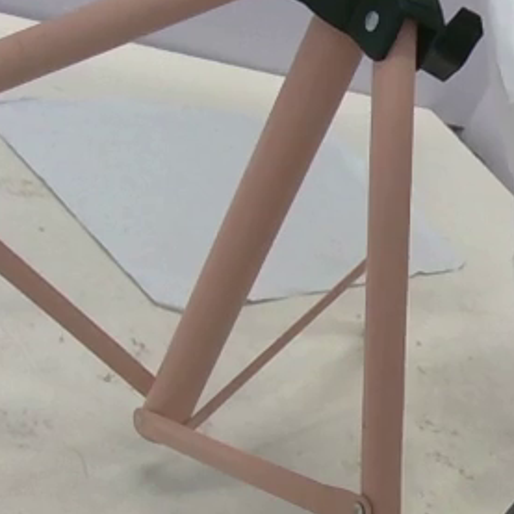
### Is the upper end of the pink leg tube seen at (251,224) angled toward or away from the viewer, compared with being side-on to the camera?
toward

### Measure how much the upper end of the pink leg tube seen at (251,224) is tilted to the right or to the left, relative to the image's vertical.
right by 24 degrees

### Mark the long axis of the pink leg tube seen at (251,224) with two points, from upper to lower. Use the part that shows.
(340,31) and (165,418)

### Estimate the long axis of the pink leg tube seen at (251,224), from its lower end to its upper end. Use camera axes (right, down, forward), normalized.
[0.35, -0.77, -0.53]

